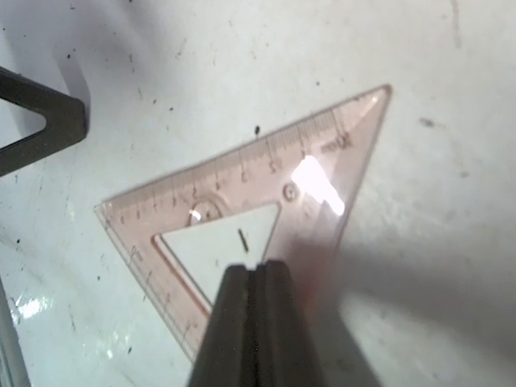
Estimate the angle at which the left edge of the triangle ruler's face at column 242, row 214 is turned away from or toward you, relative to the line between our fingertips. 42° away
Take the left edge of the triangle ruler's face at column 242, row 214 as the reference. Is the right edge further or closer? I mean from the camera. closer
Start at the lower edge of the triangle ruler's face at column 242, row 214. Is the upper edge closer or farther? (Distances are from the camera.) closer
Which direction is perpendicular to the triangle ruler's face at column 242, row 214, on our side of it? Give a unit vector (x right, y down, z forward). x=-0.66, y=0.18, z=-0.73
